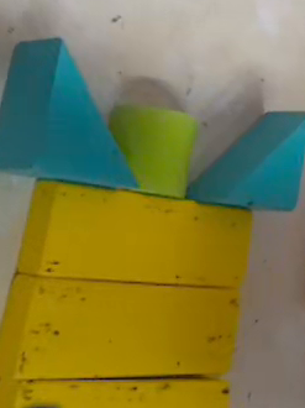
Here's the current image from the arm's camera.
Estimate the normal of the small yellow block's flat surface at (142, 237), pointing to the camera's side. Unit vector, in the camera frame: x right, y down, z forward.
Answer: [0.58, 0.08, -0.81]
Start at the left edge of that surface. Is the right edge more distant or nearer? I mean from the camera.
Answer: More distant.
